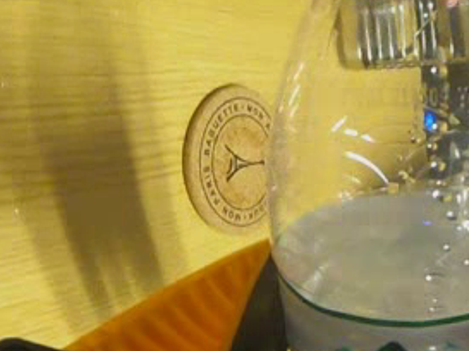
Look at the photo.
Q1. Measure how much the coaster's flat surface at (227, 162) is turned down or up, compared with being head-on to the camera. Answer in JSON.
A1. {"direction": "up", "degrees": 2}

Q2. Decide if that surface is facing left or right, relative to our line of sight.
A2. right

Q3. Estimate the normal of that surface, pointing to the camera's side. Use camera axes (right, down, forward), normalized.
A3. (0.76, -0.02, -0.65)

